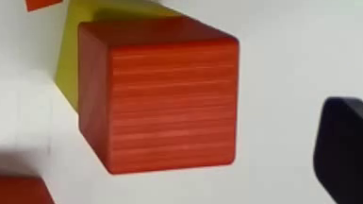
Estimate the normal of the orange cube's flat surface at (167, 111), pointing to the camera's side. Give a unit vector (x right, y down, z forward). (0.37, 0.33, -0.87)
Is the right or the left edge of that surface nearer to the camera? The left edge.
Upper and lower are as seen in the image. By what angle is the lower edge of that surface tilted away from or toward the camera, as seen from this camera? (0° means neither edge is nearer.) Away from the camera by 21 degrees.
